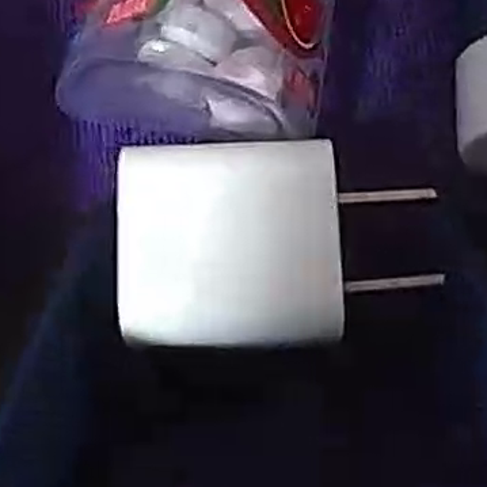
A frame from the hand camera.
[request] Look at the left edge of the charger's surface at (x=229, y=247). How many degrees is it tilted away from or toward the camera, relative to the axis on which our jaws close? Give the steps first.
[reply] Normal (right, down, forward): x=-0.02, y=-0.13, z=-0.99
Line between the fingertips: x=1.00, y=0.01, z=-0.03
Result: 0°
